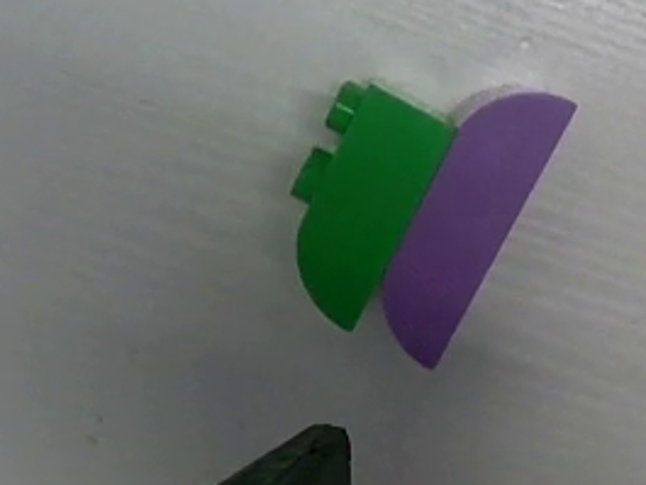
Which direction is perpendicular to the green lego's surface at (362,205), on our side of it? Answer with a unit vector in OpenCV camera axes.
(-0.10, 0.20, -0.97)
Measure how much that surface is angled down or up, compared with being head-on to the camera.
Down by 10 degrees
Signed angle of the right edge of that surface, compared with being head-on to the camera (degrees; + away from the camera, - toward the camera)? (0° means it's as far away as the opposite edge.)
-4
